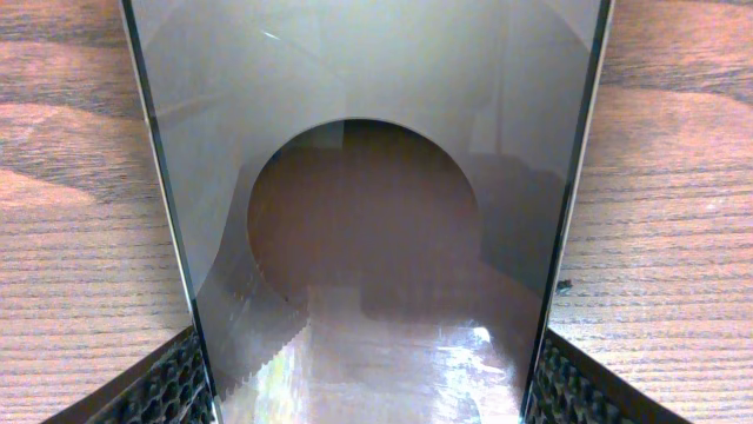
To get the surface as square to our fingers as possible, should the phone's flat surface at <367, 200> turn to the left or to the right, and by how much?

turn it right by 1°

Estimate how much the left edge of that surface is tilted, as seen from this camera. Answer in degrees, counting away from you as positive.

3

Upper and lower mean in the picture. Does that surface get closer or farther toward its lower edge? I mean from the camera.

farther

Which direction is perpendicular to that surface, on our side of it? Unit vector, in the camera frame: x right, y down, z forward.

x=-0.02, y=0.37, z=-0.93

